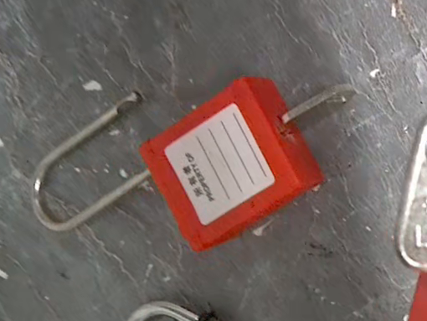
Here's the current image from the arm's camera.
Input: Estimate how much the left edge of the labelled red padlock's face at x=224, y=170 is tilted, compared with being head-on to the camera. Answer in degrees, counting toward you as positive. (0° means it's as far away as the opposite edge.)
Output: -31
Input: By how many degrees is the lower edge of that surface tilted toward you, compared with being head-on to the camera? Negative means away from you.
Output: -7
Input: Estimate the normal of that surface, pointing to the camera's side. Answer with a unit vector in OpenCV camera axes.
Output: [-0.53, 0.09, -0.84]
